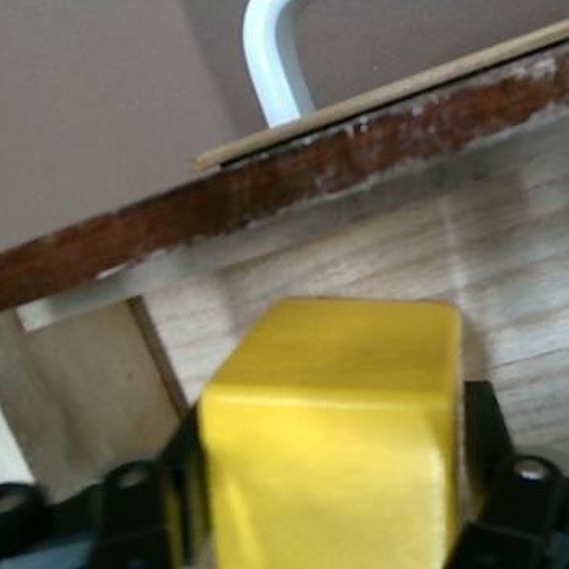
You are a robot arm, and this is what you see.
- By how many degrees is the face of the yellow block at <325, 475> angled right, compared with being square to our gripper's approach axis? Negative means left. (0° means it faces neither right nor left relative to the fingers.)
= -6
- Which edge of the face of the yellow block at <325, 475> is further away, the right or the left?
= left
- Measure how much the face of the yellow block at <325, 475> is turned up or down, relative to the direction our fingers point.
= down by 2°
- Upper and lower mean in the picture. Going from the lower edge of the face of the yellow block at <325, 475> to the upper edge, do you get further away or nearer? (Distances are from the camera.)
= nearer
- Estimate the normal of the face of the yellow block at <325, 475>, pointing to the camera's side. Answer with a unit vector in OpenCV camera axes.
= [-0.25, 0.31, -0.92]
